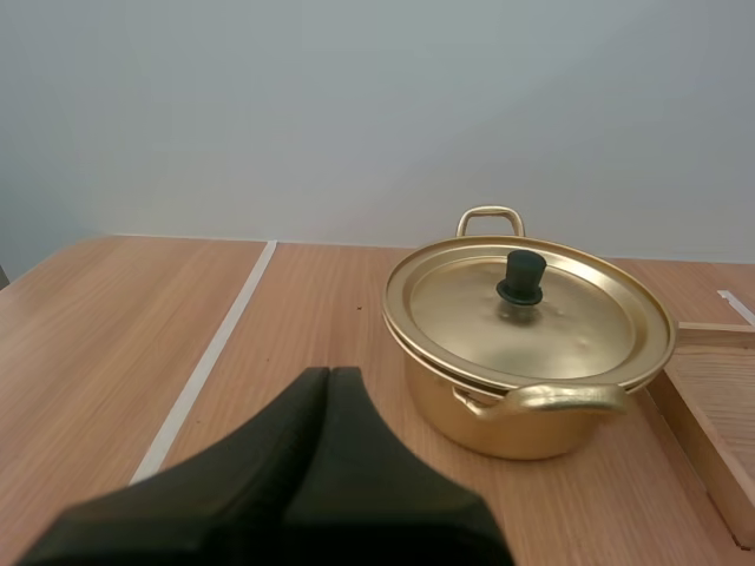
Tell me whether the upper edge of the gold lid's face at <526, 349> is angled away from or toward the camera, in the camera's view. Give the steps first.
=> Normal (right, down, forward): [0.00, -0.87, -0.49]
Result: away from the camera
